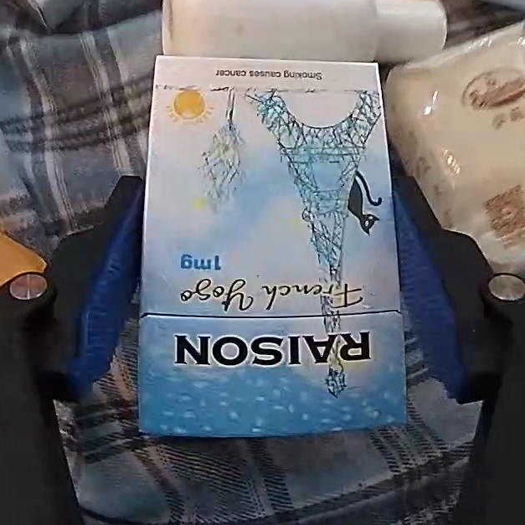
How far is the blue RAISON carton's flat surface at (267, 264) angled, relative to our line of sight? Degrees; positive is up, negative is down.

5

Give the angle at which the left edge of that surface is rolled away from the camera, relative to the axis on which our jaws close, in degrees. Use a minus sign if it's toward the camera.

-3

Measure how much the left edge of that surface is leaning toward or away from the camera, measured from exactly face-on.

4 degrees toward the camera.

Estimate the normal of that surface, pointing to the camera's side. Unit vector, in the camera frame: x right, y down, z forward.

x=0.06, y=-0.09, z=-0.99

